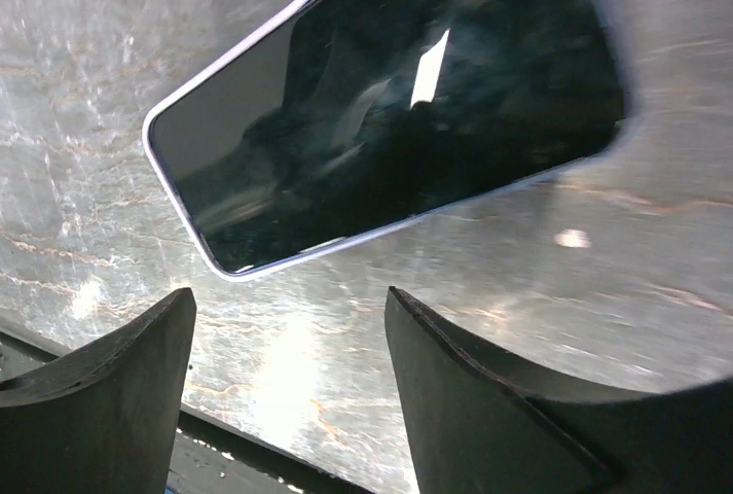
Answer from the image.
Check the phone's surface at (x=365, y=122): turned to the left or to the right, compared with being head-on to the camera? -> Left
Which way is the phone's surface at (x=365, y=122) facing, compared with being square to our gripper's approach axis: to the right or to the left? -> Left
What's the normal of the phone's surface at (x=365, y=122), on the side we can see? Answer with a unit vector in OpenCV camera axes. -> [-0.28, 0.37, -0.89]
